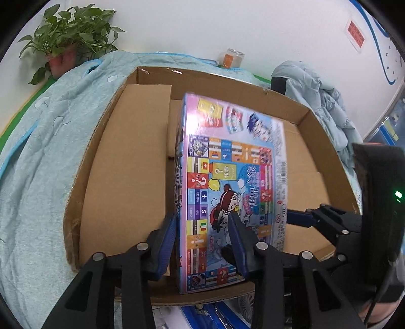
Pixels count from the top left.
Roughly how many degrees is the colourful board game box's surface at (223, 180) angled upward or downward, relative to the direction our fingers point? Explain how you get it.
Normal (right, down, forward): x=0.32, y=-0.16, z=-0.93
Fingers: x=-0.01, y=-0.20, z=0.98
Result: up by 21°

